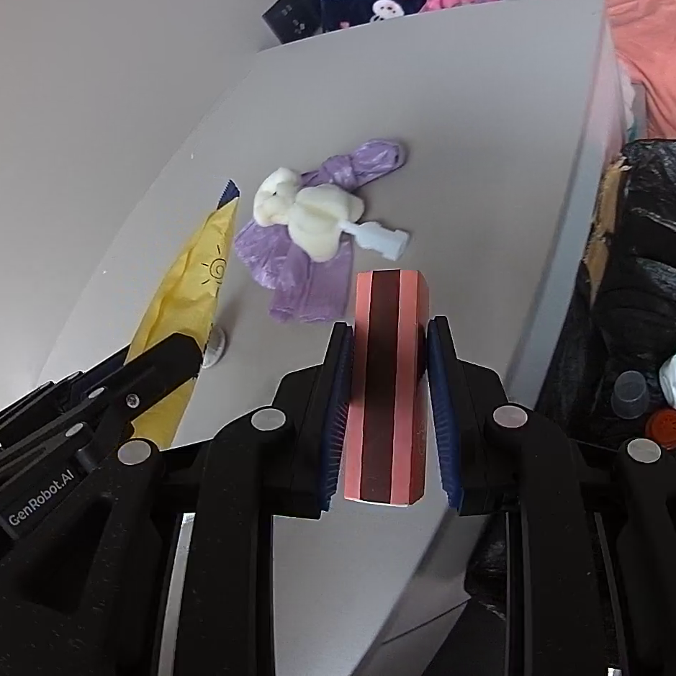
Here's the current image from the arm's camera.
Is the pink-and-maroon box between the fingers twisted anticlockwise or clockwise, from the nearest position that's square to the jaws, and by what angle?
clockwise by 5 degrees
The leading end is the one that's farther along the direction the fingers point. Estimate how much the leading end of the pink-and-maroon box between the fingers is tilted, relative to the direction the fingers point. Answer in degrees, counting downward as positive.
-50
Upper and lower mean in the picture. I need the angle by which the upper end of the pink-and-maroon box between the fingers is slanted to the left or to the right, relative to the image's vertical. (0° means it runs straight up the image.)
right by 4 degrees
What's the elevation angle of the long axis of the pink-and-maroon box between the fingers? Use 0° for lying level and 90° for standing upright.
11 degrees
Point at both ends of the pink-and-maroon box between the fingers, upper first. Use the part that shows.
(393, 269) and (377, 505)
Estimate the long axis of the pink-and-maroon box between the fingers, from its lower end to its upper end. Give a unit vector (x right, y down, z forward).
(0.10, -0.98, 0.17)
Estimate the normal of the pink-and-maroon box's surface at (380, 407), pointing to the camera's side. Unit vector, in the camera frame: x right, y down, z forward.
(-0.33, -0.19, -0.92)
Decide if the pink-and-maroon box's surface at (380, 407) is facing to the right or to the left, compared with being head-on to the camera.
left
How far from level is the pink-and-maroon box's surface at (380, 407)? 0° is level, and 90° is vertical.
18 degrees
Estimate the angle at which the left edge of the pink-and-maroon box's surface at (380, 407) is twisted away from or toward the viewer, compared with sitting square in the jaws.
away by 13 degrees
